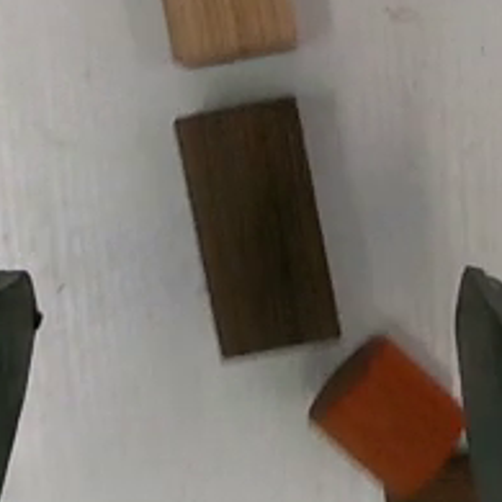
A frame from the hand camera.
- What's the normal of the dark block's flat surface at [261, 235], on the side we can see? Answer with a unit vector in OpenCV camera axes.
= [-0.06, 0.13, -0.99]
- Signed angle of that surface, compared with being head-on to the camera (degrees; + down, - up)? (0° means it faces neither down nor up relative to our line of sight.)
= 6
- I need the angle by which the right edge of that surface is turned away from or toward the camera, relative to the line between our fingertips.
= 1 degree toward
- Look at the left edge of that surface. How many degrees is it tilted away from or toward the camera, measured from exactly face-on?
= 3 degrees away
